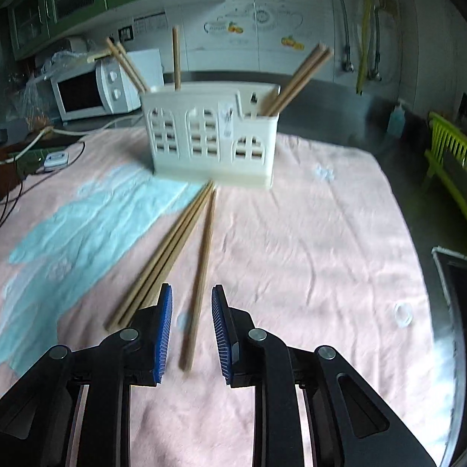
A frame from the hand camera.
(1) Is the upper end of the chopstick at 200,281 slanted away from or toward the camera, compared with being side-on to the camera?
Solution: Away
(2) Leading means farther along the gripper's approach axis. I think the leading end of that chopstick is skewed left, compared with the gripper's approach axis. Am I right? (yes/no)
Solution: No
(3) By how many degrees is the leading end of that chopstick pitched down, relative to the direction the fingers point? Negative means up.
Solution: -32
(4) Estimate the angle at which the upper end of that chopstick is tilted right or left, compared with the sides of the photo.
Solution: Right by 9°
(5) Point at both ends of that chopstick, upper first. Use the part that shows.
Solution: 214,190 and 185,371
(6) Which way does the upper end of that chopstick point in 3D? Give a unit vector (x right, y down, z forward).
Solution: x=0.03, y=-0.72, z=0.70
